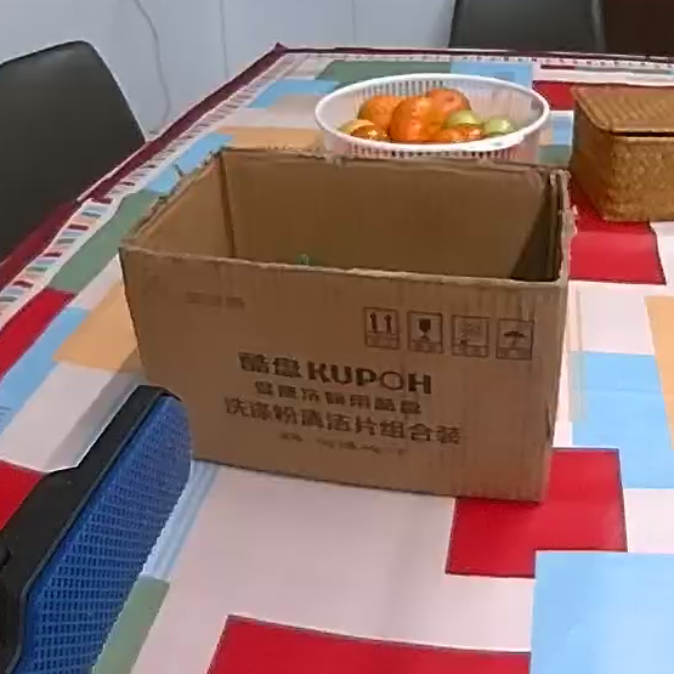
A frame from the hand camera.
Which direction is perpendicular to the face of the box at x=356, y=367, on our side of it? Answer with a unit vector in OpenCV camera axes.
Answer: x=-0.27, y=0.58, z=-0.77
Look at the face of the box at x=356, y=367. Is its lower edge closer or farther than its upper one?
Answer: farther
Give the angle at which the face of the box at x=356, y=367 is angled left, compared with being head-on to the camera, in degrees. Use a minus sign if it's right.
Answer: 18
